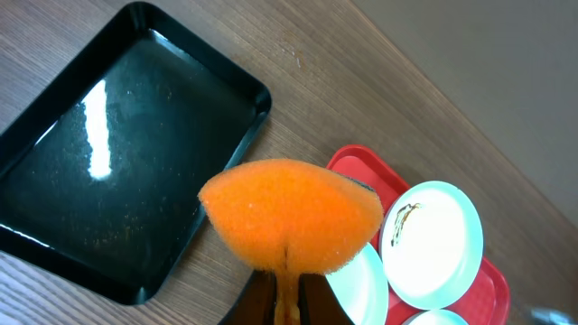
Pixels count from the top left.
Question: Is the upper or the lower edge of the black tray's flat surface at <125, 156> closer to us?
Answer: lower

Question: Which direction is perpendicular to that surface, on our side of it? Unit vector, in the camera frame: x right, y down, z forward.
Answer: (0.37, -0.15, -0.92)

